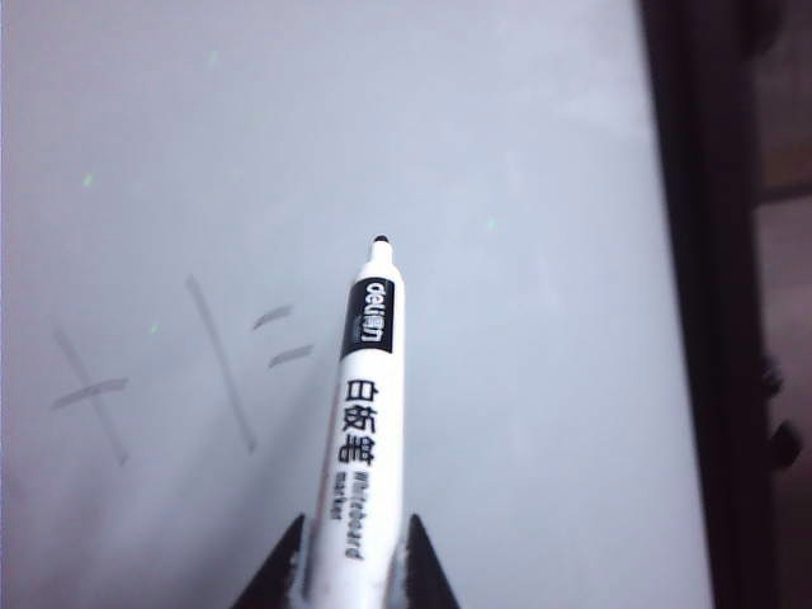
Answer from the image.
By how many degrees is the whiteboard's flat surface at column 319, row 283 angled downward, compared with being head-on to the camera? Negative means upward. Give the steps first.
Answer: Normal (right, down, forward): (-0.11, 0.42, -0.90)
Result: 23
